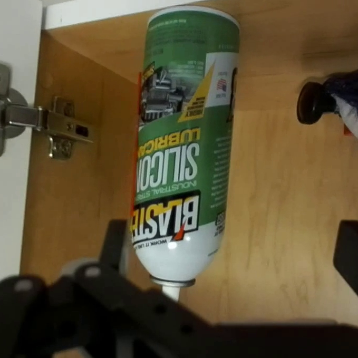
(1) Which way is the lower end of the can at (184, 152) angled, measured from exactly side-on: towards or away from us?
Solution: Towards us.
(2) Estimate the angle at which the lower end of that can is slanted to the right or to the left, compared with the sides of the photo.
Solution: 4° to the left.
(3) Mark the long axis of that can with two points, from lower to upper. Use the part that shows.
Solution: (176, 288) and (193, 6)
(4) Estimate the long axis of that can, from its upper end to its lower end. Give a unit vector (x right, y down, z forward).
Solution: (-0.06, 1.00, -0.08)
